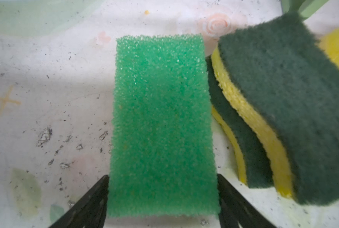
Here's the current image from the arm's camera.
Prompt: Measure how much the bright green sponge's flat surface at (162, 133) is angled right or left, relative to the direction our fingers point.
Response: left by 2 degrees

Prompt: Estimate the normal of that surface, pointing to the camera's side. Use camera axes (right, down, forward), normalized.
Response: x=0.03, y=-0.17, z=-0.98

